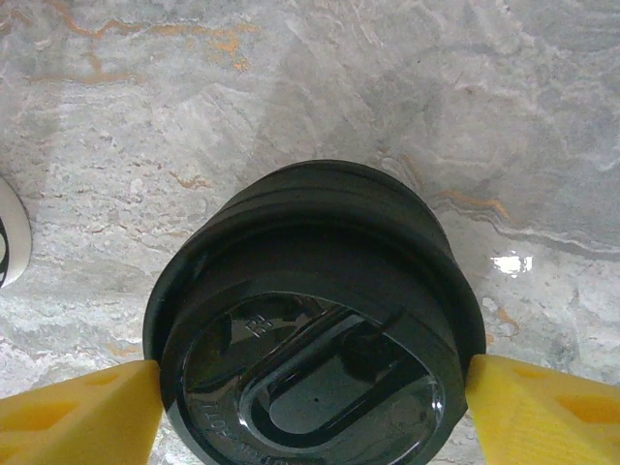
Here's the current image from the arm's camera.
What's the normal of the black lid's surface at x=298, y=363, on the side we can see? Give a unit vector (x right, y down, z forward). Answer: x=-0.13, y=0.31, z=-0.94
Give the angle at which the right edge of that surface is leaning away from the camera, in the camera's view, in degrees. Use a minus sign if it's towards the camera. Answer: -11
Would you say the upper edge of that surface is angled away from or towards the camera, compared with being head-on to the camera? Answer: towards
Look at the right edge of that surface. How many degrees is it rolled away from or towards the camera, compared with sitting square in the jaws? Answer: 7° towards
